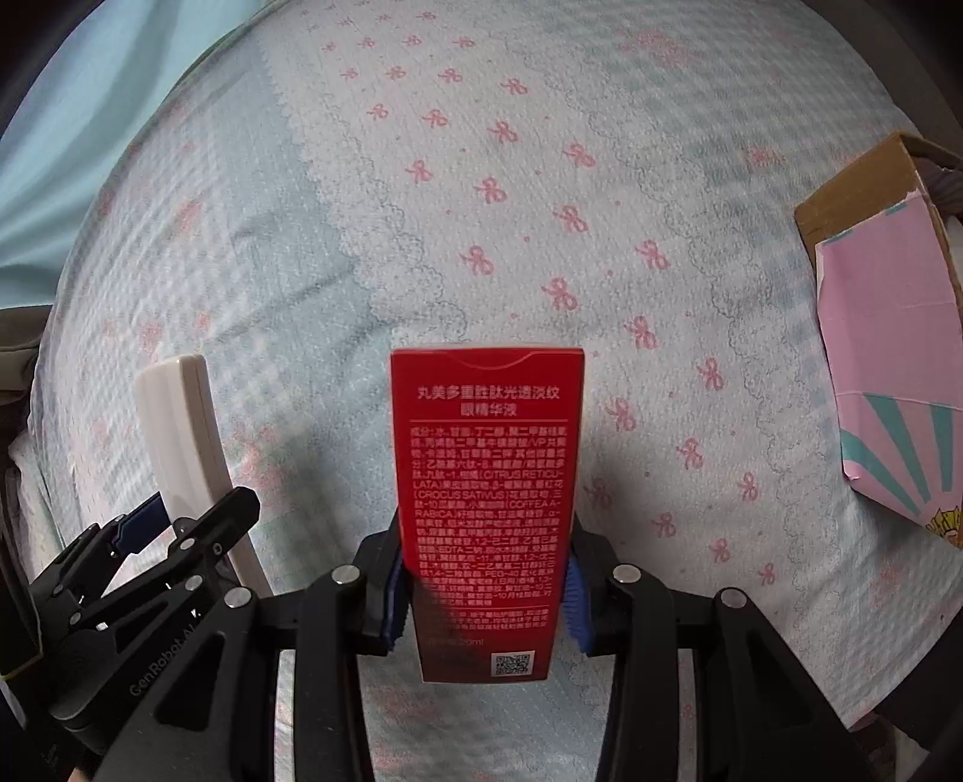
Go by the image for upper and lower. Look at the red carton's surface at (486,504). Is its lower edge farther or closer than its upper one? Farther.
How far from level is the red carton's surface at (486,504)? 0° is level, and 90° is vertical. 12 degrees.
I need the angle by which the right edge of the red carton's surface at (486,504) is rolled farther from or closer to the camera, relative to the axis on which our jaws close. 0 degrees.
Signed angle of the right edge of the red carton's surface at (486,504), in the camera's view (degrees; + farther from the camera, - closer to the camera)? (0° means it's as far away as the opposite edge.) 1
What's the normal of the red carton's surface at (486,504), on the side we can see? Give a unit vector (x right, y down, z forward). (0.00, 0.15, -0.99)
